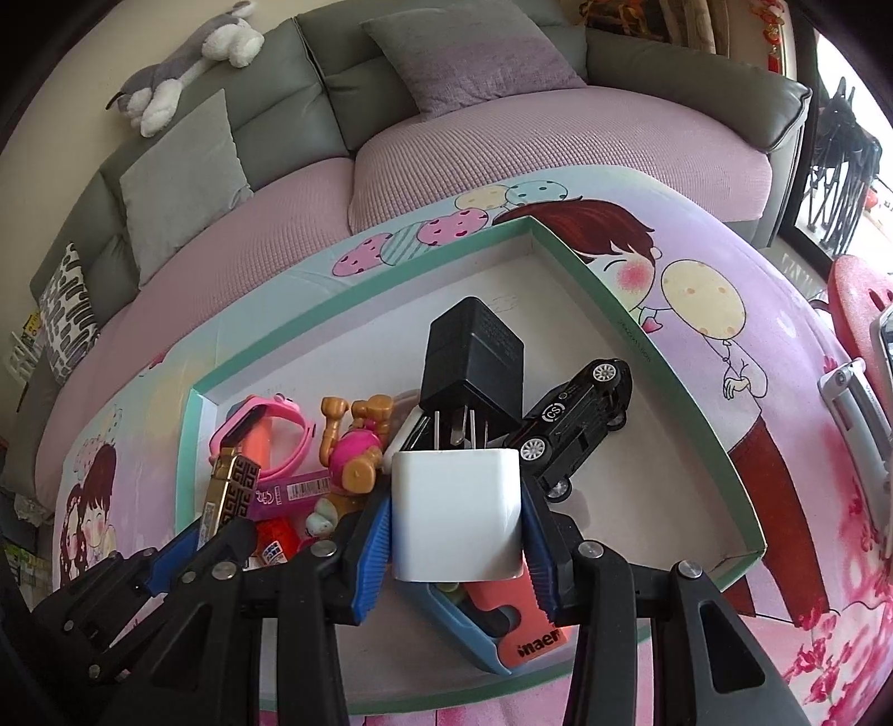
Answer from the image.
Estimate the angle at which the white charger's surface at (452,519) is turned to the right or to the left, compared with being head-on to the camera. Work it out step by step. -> Normal (right, down, forward): x=-0.07, y=-0.32, z=-0.94
Result: 3 deg left
